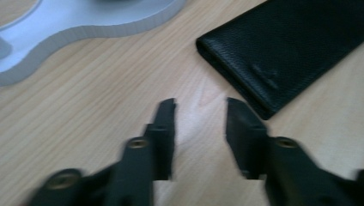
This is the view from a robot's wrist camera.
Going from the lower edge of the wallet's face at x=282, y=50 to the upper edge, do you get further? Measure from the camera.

Yes

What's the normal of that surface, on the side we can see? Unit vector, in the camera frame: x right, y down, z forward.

x=0.04, y=-0.40, z=-0.91

